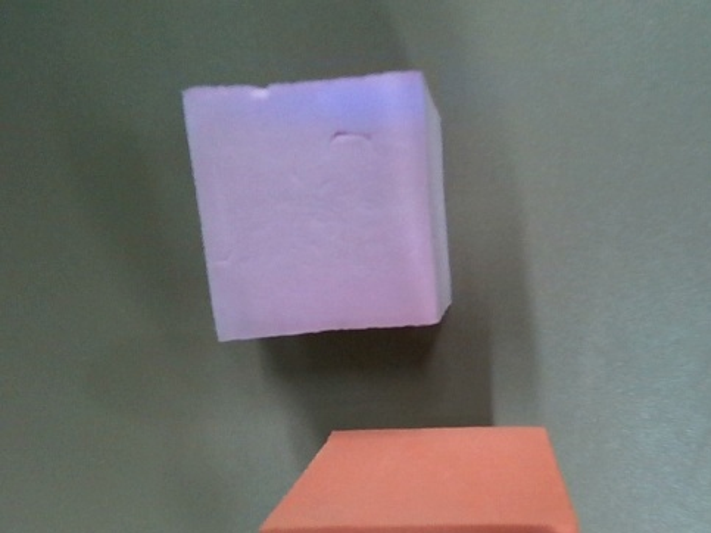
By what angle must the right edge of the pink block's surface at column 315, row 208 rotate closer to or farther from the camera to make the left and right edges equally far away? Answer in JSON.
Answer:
{"turn": "farther", "degrees": 16}
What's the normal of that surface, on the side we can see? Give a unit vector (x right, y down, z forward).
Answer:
[-0.22, 0.05, -0.97]
